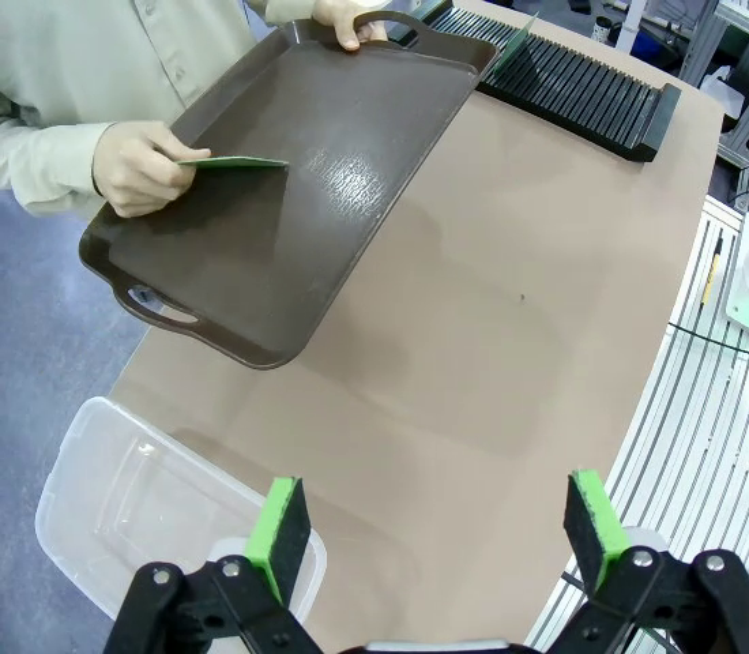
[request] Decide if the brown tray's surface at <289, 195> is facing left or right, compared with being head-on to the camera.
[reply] Left
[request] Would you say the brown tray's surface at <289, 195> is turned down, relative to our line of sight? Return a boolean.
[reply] False
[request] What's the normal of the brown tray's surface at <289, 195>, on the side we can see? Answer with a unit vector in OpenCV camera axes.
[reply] [-0.16, -0.39, -0.91]
